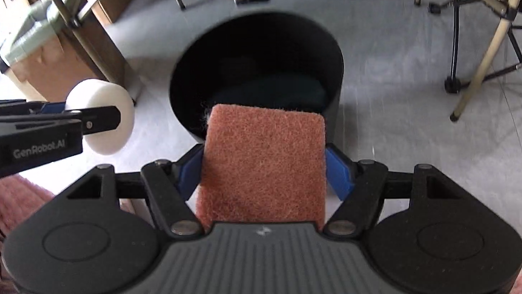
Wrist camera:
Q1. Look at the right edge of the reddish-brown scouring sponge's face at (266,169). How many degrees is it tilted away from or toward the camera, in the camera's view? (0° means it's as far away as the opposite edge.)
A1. 3° away

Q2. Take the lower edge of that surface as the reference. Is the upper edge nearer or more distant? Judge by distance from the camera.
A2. More distant

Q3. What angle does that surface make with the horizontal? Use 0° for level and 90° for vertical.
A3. 13°

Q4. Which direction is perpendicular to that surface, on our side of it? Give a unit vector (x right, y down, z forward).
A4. [0.03, -0.33, -0.94]

